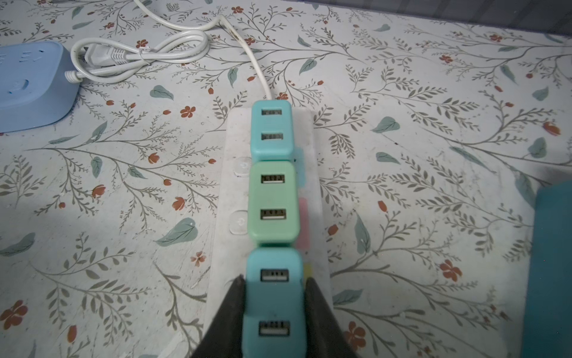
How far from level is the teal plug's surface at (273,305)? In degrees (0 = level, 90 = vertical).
1 degree
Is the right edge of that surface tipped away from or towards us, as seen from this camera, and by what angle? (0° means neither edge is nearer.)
0 degrees
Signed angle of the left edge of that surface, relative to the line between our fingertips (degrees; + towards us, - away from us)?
0
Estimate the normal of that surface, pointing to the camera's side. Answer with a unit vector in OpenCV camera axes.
(0.05, -0.42, -0.90)
